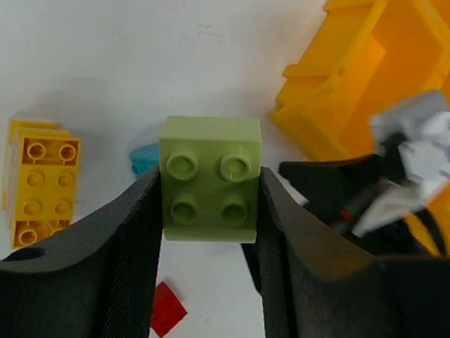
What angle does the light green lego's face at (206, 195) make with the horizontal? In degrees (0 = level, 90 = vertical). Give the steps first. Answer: Normal (right, down, forward): x=-0.03, y=0.45, z=-0.89
Up: x=0.51, y=0.19, z=-0.84
Result: 35 degrees
